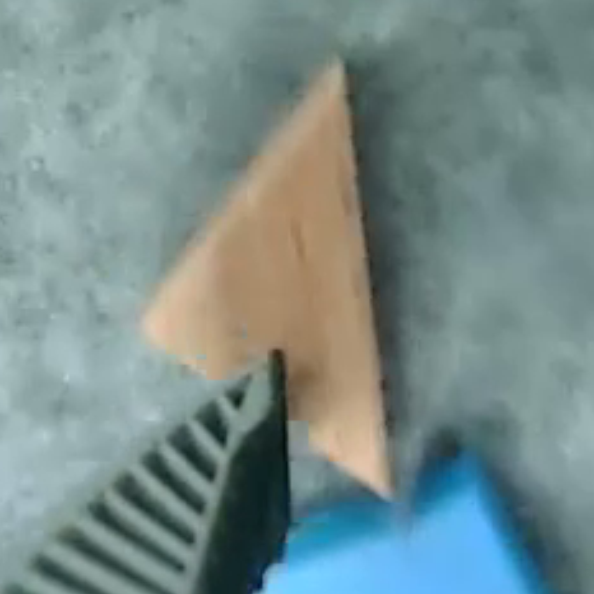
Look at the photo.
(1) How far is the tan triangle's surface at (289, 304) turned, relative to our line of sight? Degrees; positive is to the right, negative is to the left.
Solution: -5
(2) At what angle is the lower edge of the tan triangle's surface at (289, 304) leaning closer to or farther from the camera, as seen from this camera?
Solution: 30° farther
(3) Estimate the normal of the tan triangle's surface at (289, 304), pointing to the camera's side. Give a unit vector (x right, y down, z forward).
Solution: x=-0.08, y=0.50, z=-0.86
